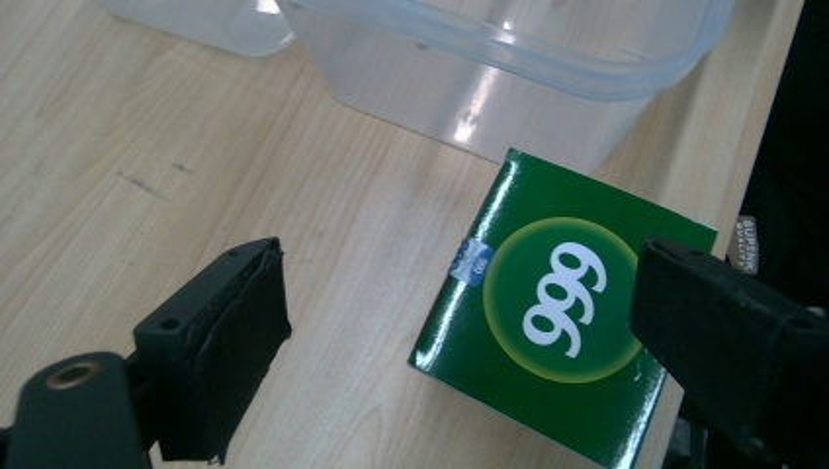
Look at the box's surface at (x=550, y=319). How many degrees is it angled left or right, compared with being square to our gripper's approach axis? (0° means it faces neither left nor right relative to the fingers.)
7 degrees left.
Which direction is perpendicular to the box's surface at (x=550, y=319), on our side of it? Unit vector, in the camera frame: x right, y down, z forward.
[-0.10, -0.25, -0.96]
